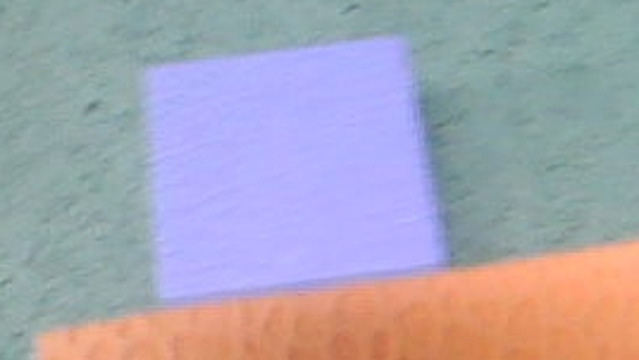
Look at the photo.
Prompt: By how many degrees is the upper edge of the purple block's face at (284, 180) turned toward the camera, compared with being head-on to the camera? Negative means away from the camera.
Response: -31

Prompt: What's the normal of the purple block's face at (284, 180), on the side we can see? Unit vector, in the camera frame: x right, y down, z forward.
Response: x=-0.11, y=-0.52, z=-0.85

